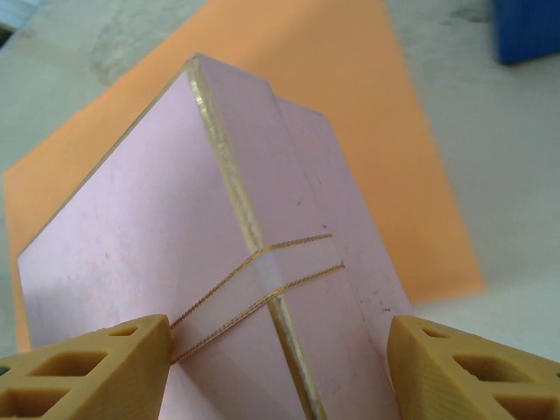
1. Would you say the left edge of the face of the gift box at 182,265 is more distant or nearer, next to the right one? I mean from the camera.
More distant
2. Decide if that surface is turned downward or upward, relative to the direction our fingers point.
Up
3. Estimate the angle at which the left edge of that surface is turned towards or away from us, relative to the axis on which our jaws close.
34° away
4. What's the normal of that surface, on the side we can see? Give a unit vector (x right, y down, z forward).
[-0.57, 0.04, -0.82]
